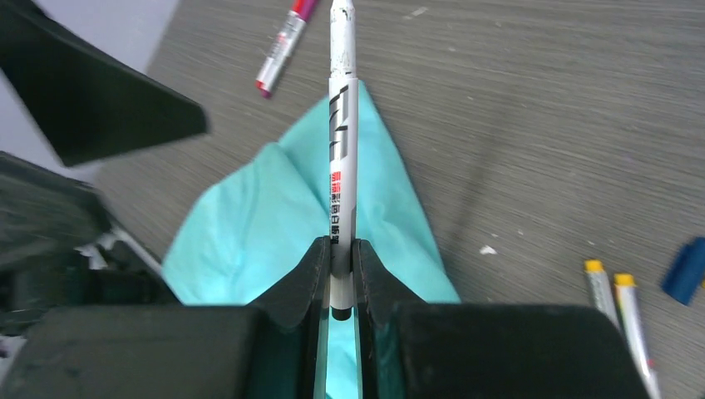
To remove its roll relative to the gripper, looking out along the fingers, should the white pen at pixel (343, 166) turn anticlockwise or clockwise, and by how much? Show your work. Ends: upper (344, 0); lower (342, 319)
Axis, lower to upper (right, down, forward): x=0.01, y=-0.96, z=-0.28
Fingers: x=-0.01, y=-0.76, z=0.65
Result: turn it anticlockwise by 1 deg
